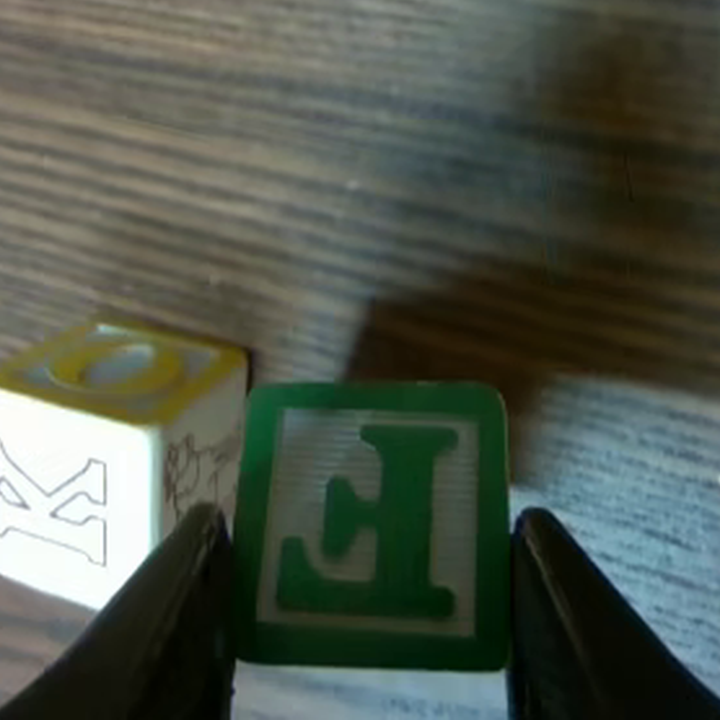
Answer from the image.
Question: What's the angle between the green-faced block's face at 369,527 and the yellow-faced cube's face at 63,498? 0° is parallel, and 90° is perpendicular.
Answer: 39°

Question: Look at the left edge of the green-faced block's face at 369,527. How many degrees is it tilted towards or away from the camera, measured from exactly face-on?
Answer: Away from the camera by 5°

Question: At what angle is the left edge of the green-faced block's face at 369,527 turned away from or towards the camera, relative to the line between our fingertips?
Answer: Away from the camera by 5°

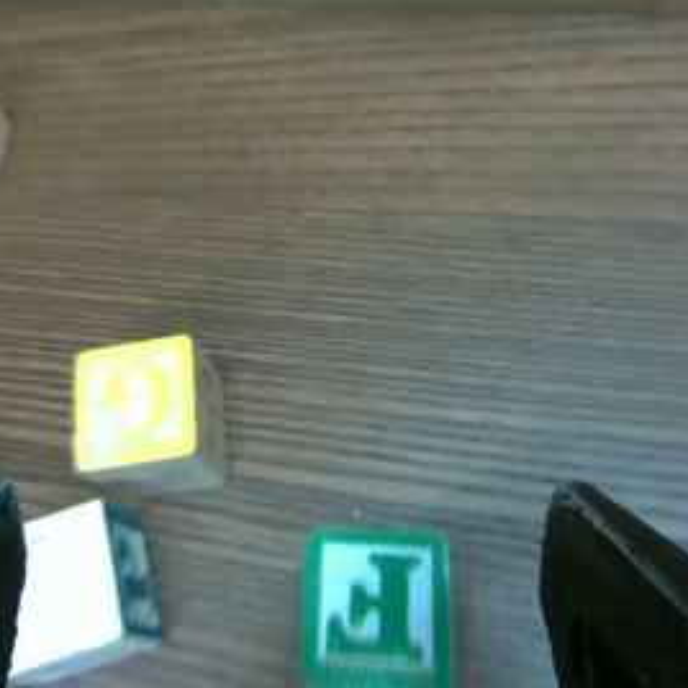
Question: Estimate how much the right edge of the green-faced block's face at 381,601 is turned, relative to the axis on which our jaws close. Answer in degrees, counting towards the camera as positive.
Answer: 9

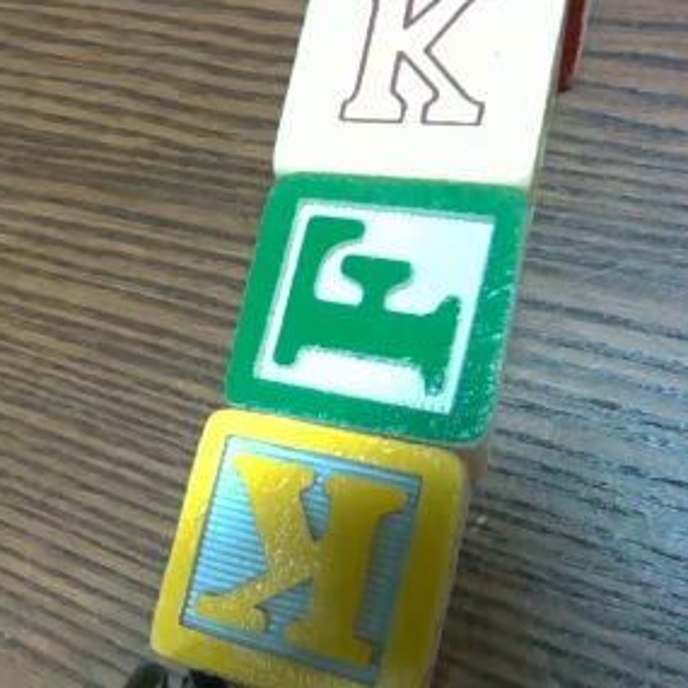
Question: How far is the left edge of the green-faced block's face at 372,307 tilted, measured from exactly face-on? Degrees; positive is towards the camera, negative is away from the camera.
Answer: -8

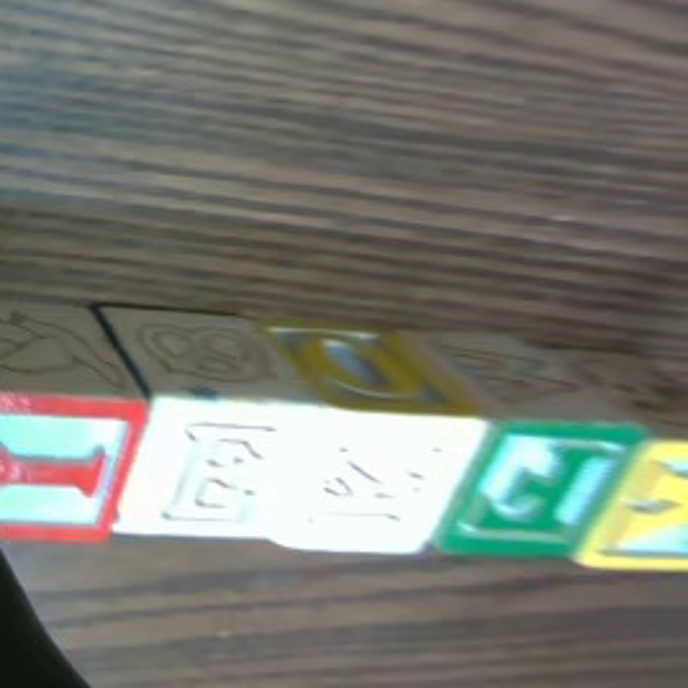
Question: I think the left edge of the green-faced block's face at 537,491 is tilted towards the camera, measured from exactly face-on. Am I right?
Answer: Yes

